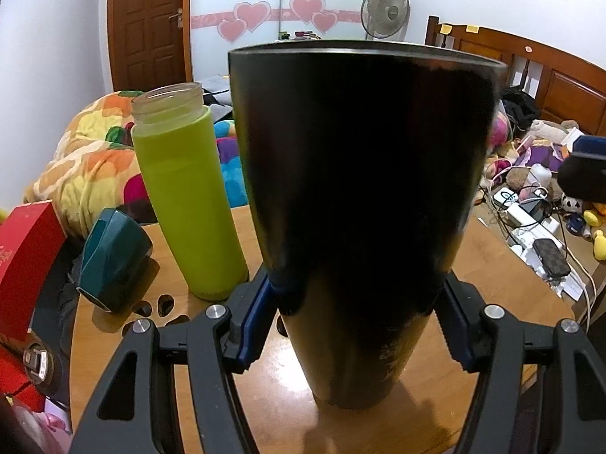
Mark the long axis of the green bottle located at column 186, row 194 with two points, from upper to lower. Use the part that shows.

column 165, row 86 and column 225, row 298

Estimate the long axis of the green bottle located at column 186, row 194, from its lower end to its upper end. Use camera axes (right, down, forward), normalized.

(-0.05, -0.78, -0.63)

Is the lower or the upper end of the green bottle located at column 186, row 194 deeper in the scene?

lower

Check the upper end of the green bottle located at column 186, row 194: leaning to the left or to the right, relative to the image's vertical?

left

